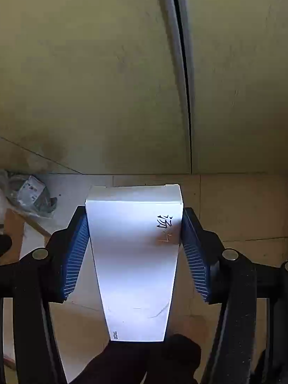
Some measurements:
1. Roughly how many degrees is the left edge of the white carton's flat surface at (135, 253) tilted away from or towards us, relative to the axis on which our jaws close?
1 degree away
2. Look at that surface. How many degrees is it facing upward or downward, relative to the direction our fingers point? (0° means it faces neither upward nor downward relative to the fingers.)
0 degrees
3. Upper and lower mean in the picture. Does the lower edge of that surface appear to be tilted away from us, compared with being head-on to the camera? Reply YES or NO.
YES
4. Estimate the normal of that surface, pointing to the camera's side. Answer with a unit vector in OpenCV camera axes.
x=0.03, y=0.40, z=-0.92
